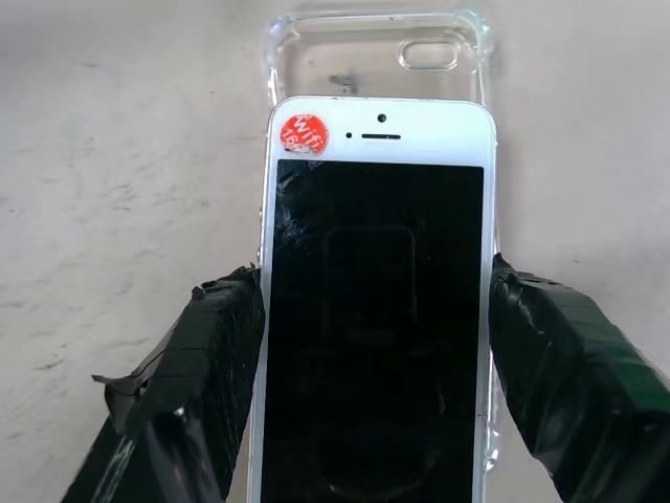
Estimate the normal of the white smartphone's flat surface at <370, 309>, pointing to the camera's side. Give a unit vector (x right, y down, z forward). x=-0.03, y=-0.06, z=-1.00
